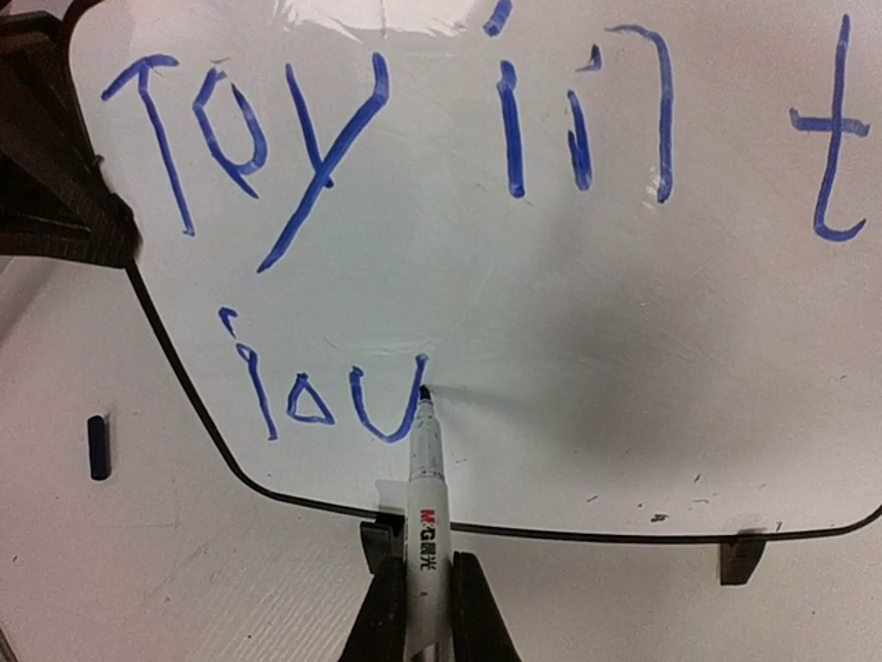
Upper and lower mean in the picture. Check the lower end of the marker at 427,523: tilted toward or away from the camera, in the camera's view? Toward
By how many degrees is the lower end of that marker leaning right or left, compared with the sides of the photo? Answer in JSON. {"direction": "right", "degrees": 1}
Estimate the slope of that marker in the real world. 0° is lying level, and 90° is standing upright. 28 degrees
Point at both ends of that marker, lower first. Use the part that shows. 431,661 and 424,386
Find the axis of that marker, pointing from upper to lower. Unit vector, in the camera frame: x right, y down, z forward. x=0.04, y=0.52, z=-0.85
